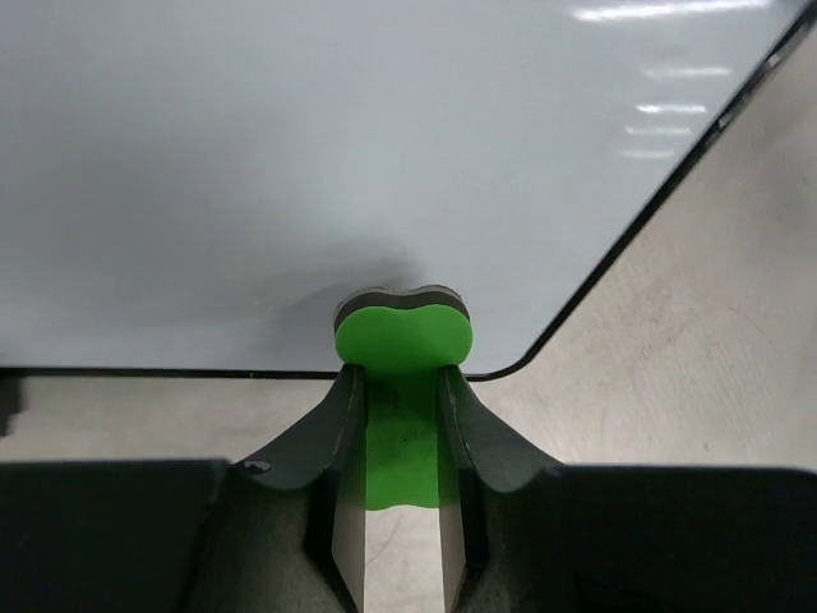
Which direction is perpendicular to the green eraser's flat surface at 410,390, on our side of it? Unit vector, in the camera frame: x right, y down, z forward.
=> x=0.05, y=0.35, z=-0.94
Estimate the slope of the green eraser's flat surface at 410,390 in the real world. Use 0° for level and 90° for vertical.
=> 19°
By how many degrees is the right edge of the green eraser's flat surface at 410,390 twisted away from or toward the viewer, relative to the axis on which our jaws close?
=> 3° away
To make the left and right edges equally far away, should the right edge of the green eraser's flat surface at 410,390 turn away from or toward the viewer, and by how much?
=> Turn it 3° toward the viewer
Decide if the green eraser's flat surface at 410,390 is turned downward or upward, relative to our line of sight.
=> Down
